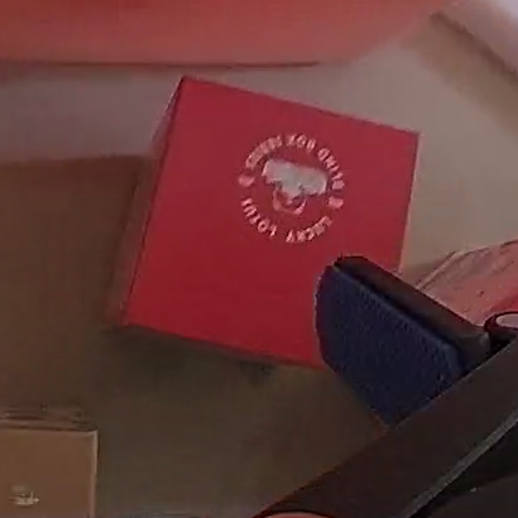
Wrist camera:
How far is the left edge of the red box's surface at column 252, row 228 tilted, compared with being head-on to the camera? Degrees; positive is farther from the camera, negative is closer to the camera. -12
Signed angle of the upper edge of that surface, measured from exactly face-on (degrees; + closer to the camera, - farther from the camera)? -7
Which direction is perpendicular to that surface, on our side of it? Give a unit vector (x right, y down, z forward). x=0.21, y=-0.09, z=-0.97
